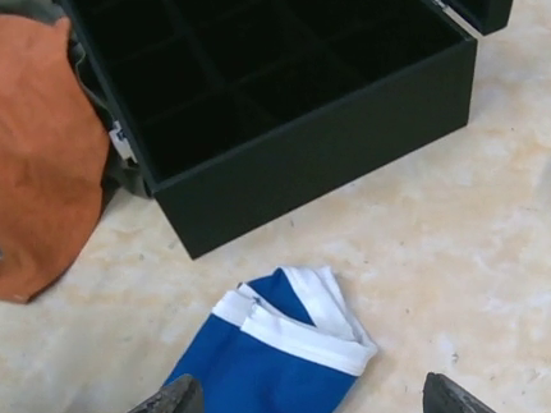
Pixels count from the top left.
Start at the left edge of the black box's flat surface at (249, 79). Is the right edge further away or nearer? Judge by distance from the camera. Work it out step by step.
Normal (right, down, forward): [-0.21, -0.58, -0.78]
Result: nearer
